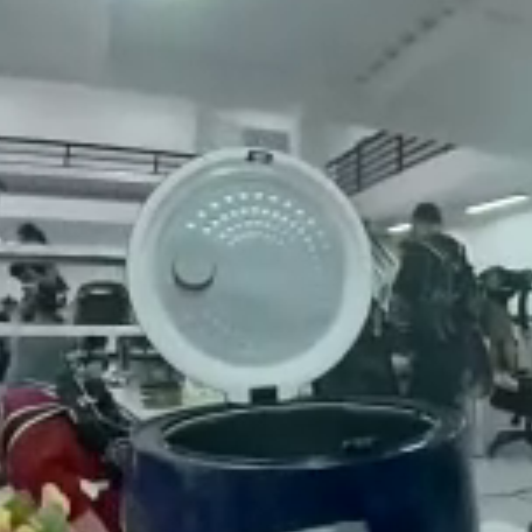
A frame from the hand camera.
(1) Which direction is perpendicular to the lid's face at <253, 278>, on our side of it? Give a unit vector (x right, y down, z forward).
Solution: [0.28, -0.11, -0.95]
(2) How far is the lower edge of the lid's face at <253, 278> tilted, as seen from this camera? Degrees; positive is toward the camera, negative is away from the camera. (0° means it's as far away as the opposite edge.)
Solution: 5
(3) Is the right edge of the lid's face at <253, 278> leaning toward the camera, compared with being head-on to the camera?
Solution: No
